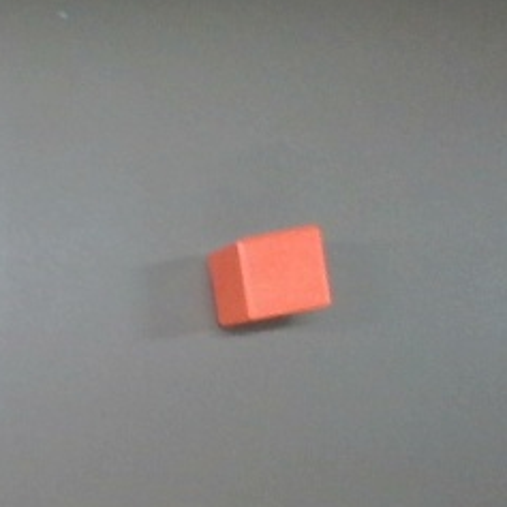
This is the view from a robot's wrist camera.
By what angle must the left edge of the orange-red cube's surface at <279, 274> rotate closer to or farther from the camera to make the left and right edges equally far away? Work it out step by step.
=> Normal (right, down, forward): (0.36, -0.17, -0.92)
Result: turn it 23 degrees farther from the camera
